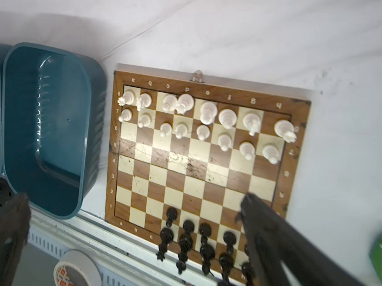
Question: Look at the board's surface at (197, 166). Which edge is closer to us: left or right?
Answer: The right edge

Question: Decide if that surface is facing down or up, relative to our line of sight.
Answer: Down

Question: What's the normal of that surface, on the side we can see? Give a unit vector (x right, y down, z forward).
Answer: x=-0.16, y=0.37, z=-0.92

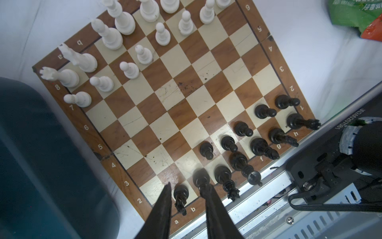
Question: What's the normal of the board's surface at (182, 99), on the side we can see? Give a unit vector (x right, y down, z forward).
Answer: x=0.06, y=0.11, z=-0.99

